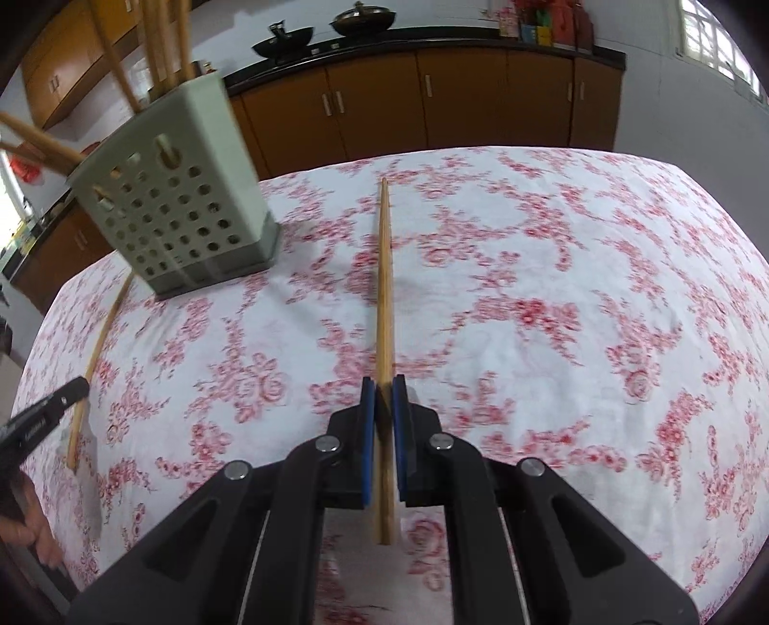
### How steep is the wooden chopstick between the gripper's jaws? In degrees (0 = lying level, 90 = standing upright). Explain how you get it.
Ends: upper x=384, y=178; lower x=384, y=544
Axis, lower to upper (right, down, forward): [0.00, -0.78, 0.63]
Up: [-0.14, -0.62, -0.77]
Result: 0°.

